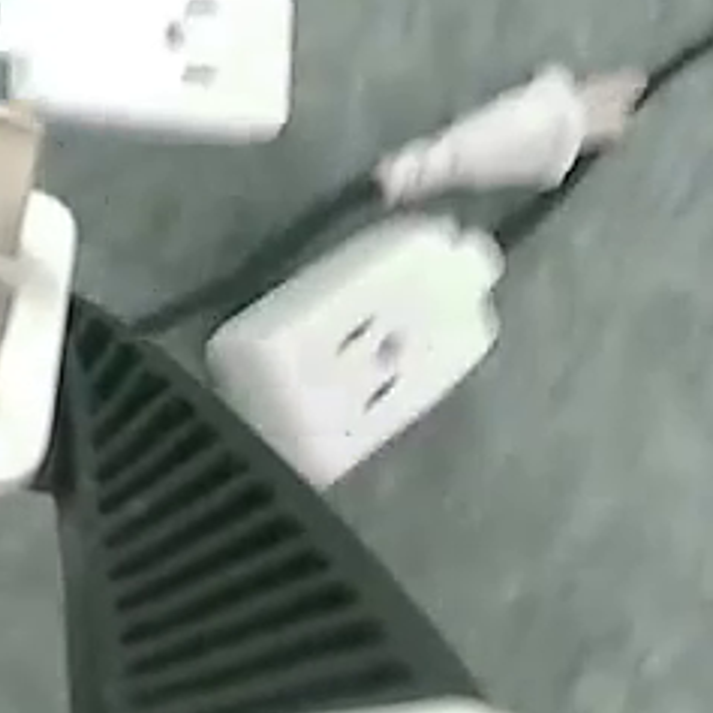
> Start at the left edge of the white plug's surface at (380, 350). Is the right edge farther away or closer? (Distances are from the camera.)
farther away
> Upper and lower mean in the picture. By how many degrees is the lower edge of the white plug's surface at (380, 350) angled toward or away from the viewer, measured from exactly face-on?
3° away
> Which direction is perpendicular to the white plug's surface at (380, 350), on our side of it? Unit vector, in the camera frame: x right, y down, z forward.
[0.55, 0.05, -0.83]
